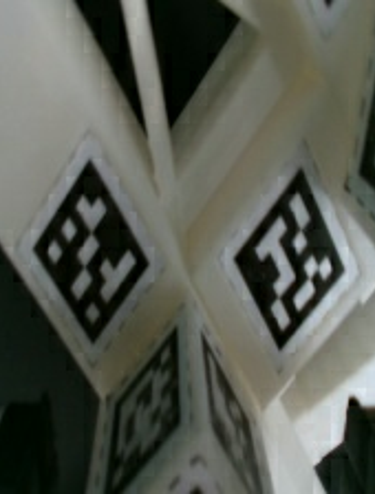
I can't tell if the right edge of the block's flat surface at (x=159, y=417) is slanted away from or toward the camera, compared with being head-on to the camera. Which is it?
toward
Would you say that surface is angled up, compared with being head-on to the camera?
yes
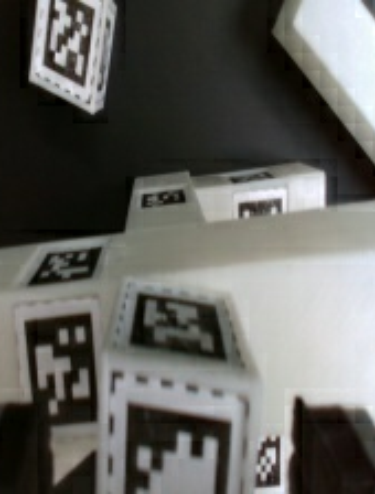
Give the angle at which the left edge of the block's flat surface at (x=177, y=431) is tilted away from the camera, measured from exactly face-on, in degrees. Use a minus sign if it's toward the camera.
-3
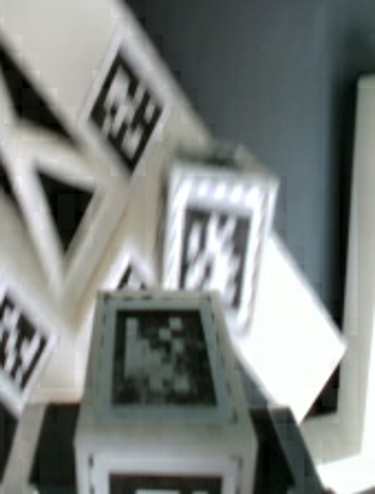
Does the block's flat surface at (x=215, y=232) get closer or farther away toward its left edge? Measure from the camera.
closer
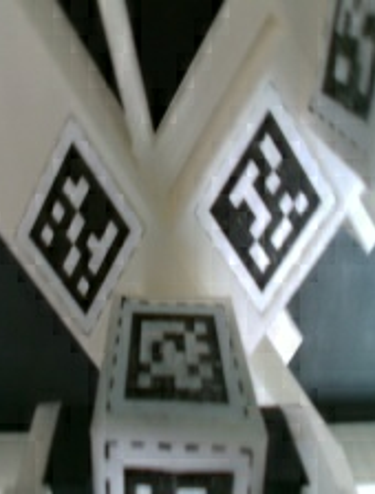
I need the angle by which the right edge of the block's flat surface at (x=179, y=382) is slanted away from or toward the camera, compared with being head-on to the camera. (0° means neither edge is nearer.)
away by 4°
